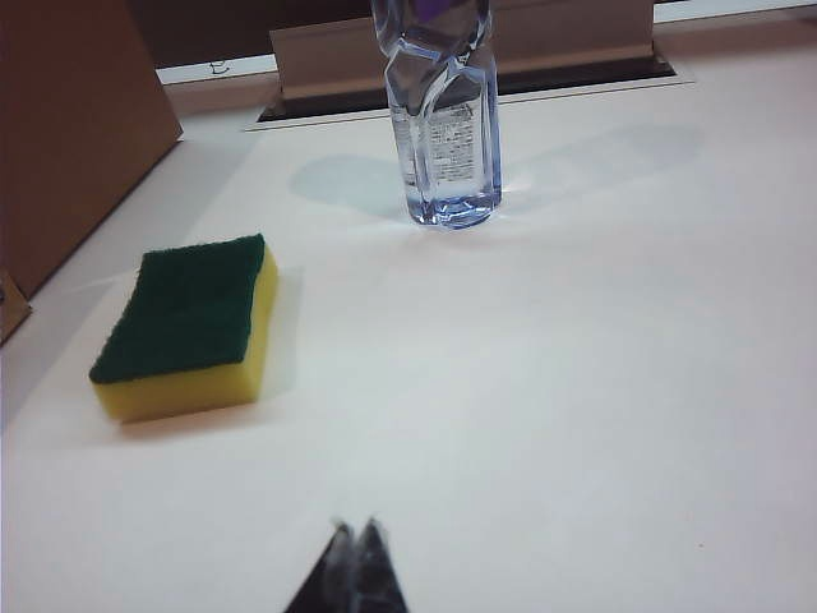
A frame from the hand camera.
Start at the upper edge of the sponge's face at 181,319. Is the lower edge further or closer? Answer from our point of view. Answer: Closer.
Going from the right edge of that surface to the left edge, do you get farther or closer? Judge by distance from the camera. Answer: Farther.
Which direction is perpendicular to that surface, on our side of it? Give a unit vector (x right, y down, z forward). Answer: [-0.13, -0.76, -0.64]
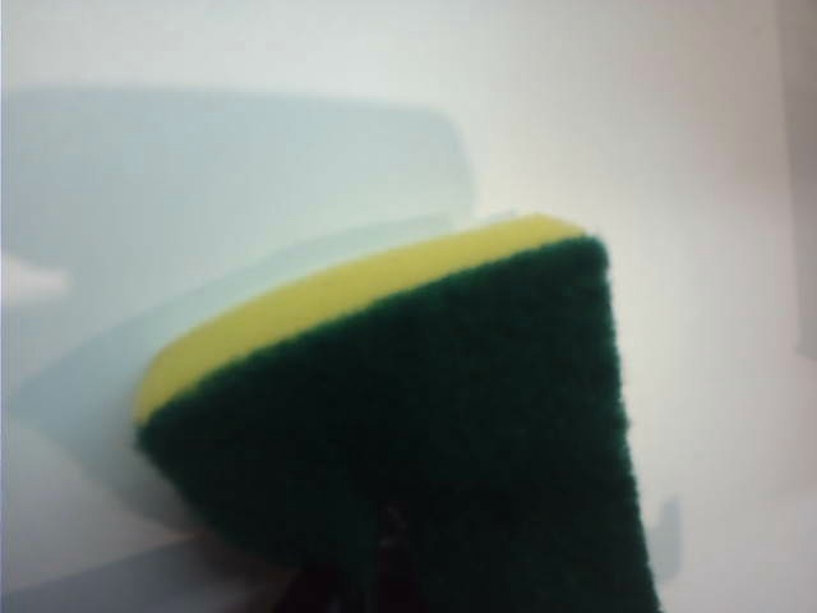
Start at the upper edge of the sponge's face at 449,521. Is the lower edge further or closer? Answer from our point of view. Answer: Further.
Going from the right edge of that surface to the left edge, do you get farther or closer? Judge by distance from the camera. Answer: Closer.
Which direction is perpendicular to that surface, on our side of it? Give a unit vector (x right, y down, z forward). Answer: [0.40, 0.10, -0.91]
